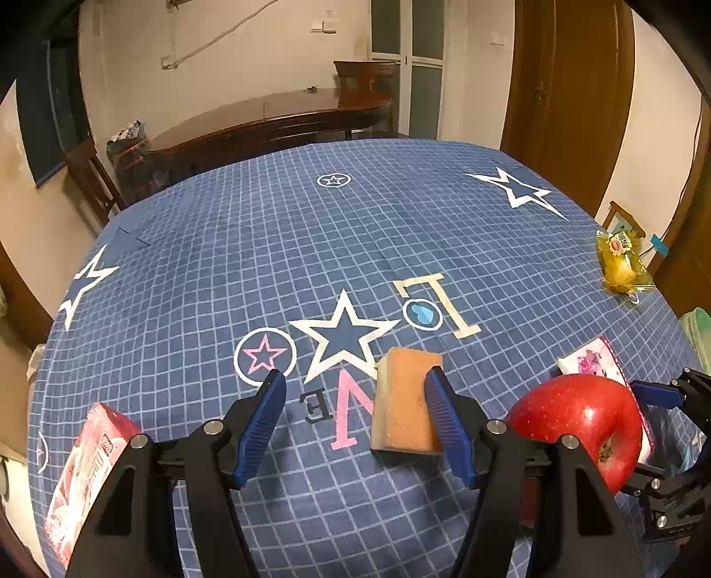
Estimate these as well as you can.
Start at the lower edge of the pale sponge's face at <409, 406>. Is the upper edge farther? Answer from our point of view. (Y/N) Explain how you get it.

Normal (right, down, forward): [0.18, -0.63, -0.75]
Result: Y

